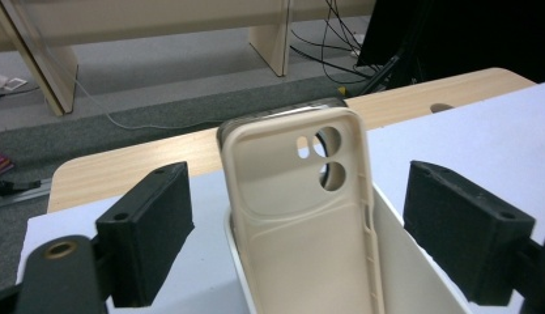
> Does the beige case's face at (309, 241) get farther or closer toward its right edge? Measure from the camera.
Farther.
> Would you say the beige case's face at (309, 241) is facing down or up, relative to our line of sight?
Down.
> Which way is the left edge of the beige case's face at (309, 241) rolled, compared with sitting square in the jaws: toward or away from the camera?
Toward.
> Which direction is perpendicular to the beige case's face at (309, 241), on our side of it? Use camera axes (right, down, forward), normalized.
[0.25, 0.12, -0.96]
